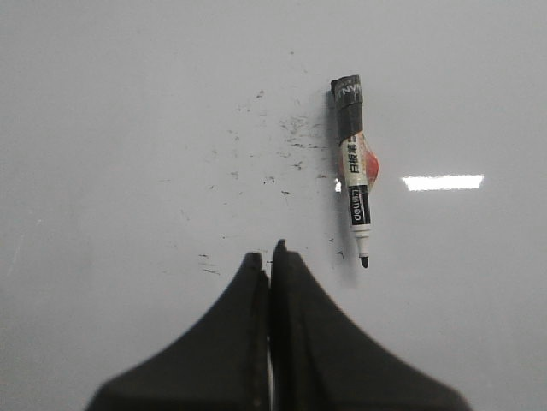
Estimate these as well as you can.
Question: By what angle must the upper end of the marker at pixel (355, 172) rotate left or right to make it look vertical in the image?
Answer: Turn it 6° right.

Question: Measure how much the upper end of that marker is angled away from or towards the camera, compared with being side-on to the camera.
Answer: 6° away.

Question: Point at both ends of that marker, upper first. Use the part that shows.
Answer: (344, 76) and (365, 267)

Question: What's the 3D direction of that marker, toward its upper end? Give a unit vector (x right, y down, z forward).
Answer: (-0.09, -0.99, 0.04)

